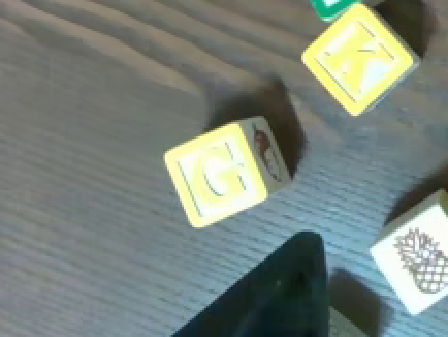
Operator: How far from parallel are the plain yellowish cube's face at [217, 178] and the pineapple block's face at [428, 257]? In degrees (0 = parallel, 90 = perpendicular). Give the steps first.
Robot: Normal (right, down, forward): (-0.34, 0.14, -0.93)
Other normal: (-0.37, 0.14, -0.92)
Result: 2°
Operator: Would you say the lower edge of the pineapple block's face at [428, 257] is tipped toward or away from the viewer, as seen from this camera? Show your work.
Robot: Normal (right, down, forward): (-0.37, 0.14, -0.92)
Result: away from the viewer
